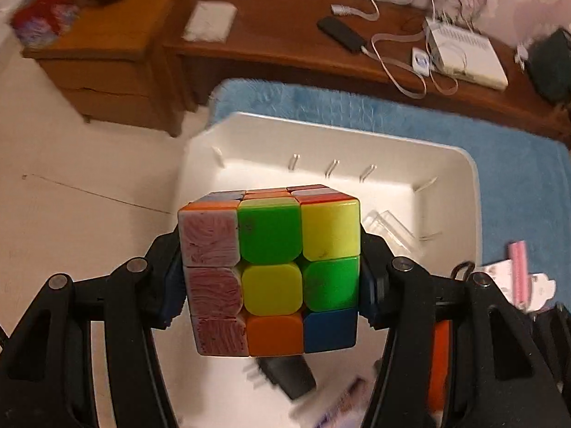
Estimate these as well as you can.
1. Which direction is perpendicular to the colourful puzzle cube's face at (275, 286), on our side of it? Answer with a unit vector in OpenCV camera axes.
x=0.08, y=0.12, z=-0.99
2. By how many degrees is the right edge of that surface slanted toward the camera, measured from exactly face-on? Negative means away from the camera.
-3
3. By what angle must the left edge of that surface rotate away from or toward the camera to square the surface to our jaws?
0 degrees
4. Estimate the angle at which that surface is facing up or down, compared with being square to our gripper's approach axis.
24 degrees up
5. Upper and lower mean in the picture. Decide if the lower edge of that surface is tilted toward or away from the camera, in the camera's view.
away
